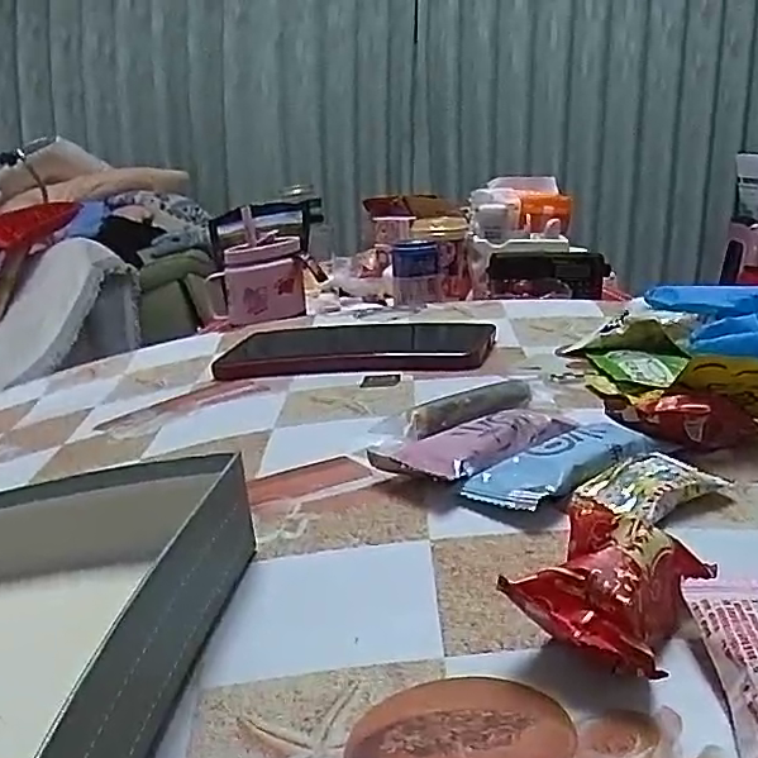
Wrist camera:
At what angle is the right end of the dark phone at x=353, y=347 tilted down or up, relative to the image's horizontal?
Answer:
Up by 2 degrees.
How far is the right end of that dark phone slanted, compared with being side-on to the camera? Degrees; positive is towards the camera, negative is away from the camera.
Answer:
19
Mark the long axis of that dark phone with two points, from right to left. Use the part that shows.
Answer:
x=494, y=347 and x=212, y=358
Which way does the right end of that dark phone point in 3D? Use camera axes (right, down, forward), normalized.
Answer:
(0.96, 0.02, -0.29)
